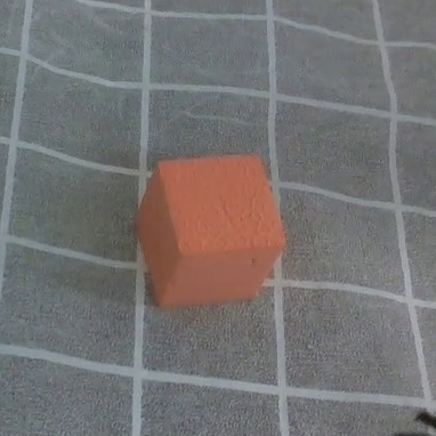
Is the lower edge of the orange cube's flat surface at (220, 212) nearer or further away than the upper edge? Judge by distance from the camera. Nearer.
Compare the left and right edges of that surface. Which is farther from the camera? Right.
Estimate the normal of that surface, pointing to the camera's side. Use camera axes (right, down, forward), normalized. (0.29, -0.51, -0.81)
